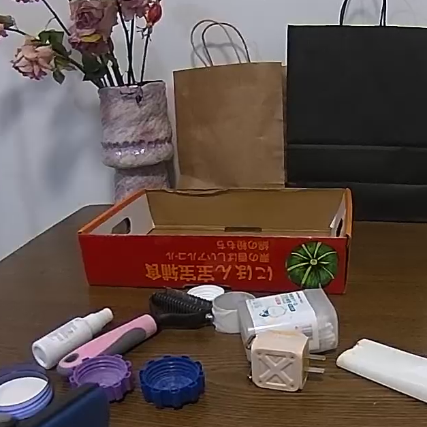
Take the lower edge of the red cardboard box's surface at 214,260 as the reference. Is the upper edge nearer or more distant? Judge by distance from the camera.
nearer

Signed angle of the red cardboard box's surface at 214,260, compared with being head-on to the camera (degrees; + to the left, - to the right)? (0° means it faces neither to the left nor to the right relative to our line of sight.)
15

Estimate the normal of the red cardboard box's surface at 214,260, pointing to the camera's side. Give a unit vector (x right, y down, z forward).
[-0.24, 0.33, -0.91]

